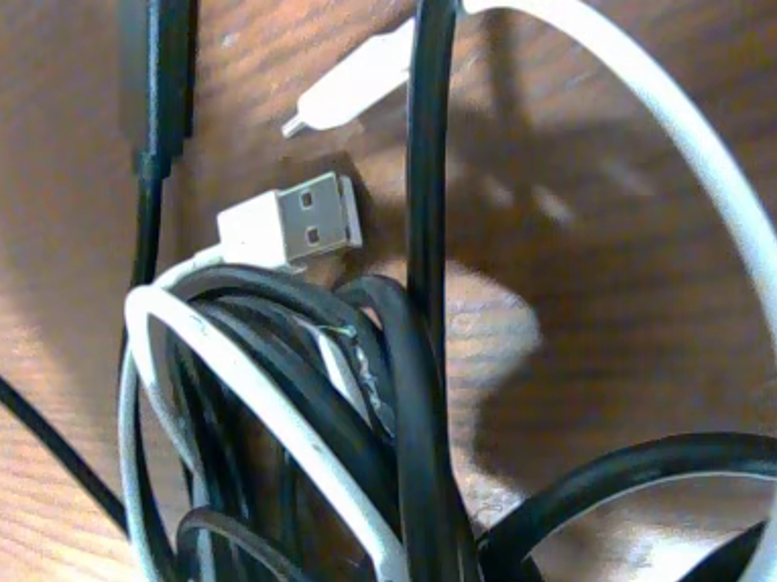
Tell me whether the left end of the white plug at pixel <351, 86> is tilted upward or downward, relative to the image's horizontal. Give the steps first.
Ends: left <283, 135>; right <422, 35>
Result: Down
